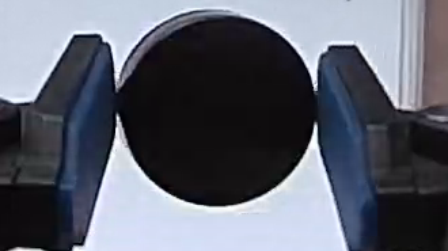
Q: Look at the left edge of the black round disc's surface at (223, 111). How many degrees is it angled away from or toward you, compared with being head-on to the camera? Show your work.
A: Normal (right, down, forward): x=-0.03, y=0.29, z=-0.96
Result: Away by 2°.
